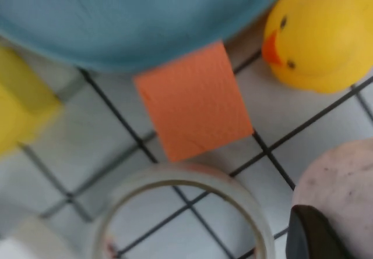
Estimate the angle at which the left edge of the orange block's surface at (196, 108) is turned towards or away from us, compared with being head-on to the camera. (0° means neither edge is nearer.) Away from us by 1 deg.
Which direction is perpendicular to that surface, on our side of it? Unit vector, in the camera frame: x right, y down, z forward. x=-0.05, y=0.18, z=-0.98
